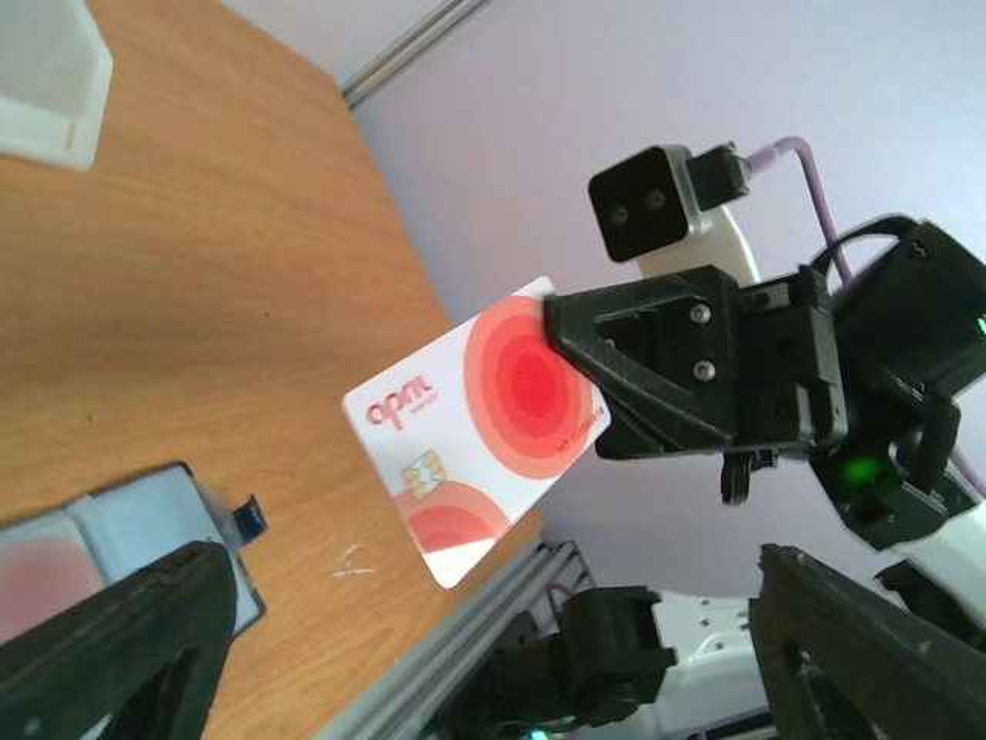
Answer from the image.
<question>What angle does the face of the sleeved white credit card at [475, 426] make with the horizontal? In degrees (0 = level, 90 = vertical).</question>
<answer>28 degrees</answer>
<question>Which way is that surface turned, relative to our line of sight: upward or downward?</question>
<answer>up</answer>
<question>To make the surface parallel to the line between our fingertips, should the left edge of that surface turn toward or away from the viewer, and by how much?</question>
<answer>turn it away from the viewer by 41 degrees</answer>
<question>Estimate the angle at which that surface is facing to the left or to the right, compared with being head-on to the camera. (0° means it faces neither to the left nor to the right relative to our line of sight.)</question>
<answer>right by 40 degrees</answer>
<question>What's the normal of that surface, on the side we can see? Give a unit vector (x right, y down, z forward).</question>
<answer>[0.66, -0.19, -0.73]</answer>
